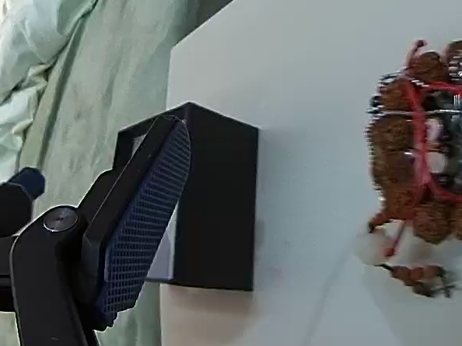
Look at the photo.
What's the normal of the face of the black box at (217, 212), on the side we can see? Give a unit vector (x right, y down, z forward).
[0.63, -0.15, -0.76]
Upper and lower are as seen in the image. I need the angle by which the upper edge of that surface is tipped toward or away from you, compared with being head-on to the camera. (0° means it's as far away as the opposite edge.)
Away by 6°
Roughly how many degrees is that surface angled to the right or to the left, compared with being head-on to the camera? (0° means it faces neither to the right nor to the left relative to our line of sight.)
Right by 38°
